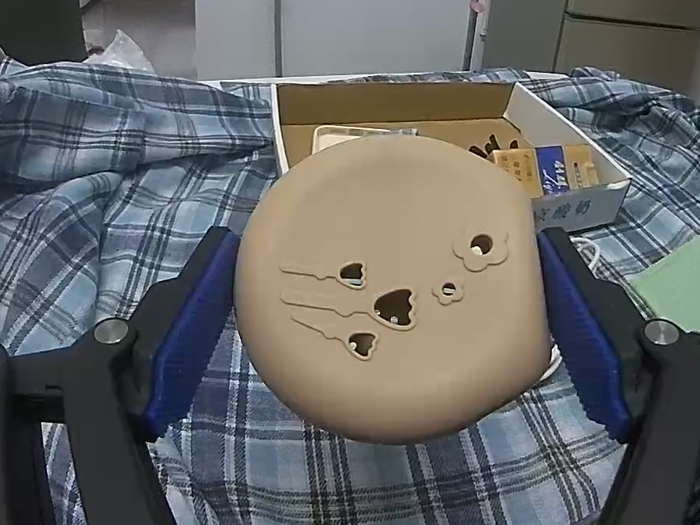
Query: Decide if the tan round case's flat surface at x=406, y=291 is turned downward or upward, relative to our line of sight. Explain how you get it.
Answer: Normal (right, down, forward): (-0.06, -0.34, -0.94)
Result: Upward
